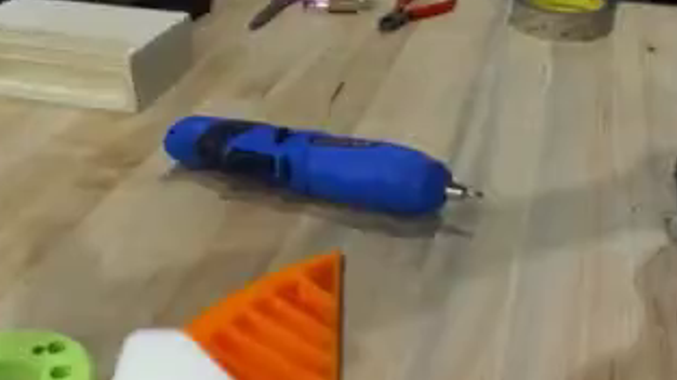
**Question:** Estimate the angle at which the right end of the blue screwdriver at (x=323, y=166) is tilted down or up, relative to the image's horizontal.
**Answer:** down by 11°

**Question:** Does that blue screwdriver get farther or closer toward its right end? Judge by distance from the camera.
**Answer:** closer

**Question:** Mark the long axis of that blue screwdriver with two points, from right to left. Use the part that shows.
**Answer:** (x=481, y=195) and (x=165, y=136)

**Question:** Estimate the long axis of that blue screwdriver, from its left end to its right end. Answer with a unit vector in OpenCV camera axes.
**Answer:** [0.92, 0.18, -0.35]

